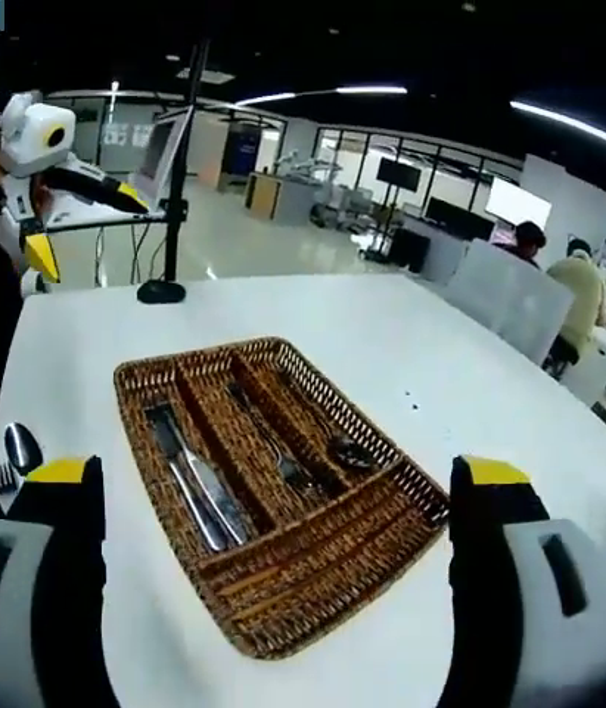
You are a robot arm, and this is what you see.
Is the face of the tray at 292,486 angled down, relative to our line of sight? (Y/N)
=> N
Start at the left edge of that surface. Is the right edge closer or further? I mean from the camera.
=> Further
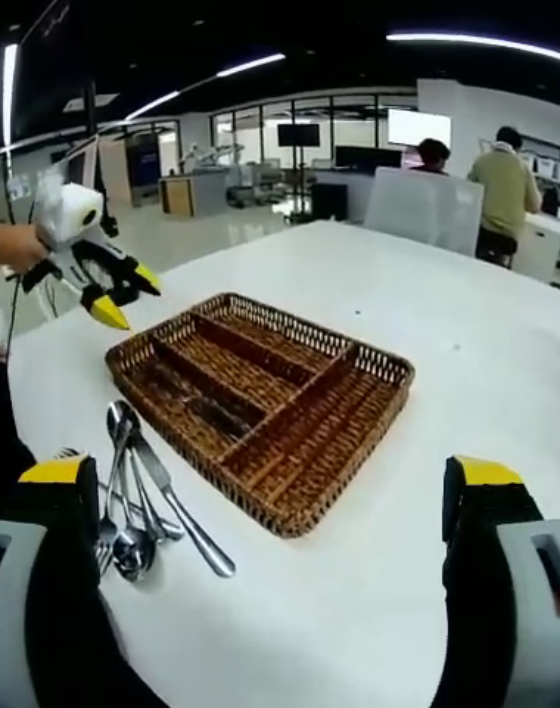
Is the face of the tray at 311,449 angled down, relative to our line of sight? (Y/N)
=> N
